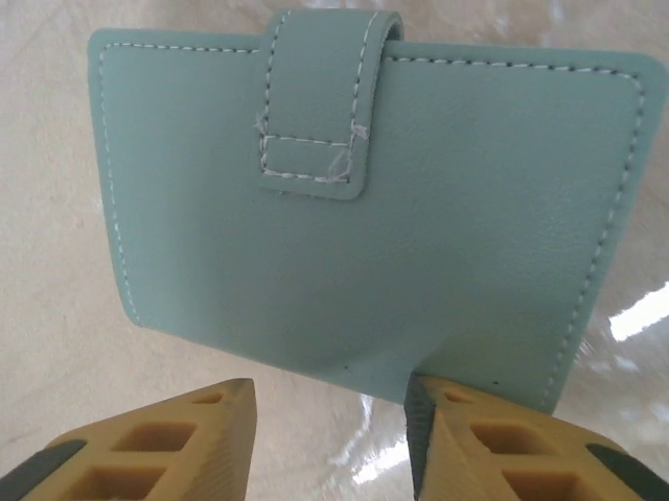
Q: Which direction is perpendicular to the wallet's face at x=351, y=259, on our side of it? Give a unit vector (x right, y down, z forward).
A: (-0.34, 0.36, -0.87)
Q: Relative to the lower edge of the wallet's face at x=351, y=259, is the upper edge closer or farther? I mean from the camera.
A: closer
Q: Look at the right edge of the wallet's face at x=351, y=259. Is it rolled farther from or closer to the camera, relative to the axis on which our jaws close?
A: closer
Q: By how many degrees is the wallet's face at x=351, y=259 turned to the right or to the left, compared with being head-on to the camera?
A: 19 degrees left
